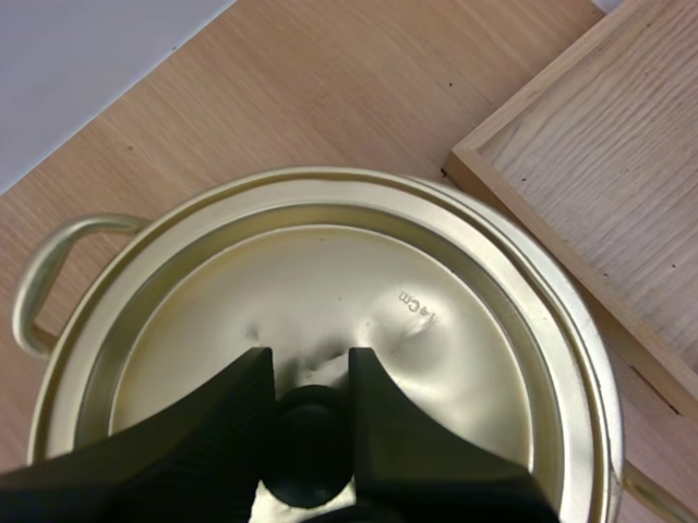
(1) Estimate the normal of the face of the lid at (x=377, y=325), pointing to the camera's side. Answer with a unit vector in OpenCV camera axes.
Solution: (-0.06, -0.13, -0.99)
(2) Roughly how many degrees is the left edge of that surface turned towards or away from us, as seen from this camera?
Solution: 0 deg
